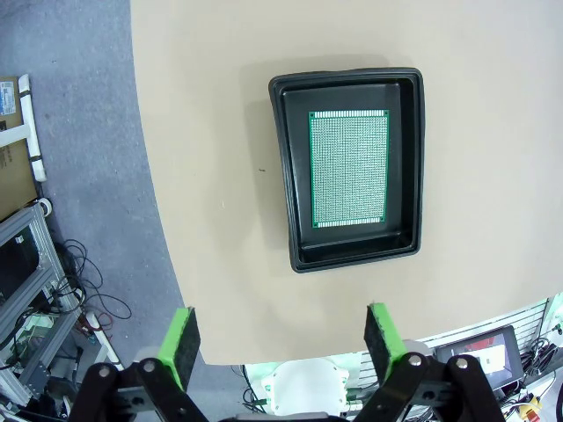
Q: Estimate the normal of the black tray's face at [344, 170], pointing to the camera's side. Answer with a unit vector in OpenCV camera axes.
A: [0.05, 0.39, -0.92]
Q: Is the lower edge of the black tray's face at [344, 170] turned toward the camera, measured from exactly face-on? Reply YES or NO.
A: NO
